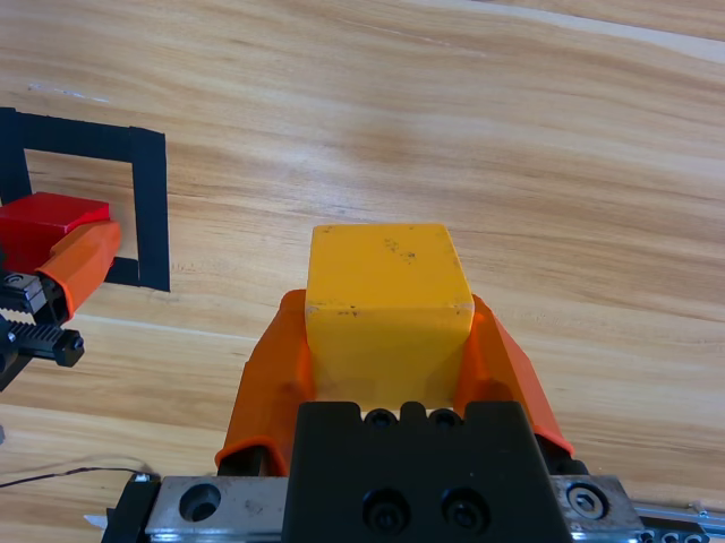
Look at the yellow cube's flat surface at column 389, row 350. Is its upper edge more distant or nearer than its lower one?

Nearer.

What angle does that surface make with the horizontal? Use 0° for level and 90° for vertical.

7 degrees.

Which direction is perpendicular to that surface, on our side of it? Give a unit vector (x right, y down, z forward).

[0.03, 0.52, -0.85]

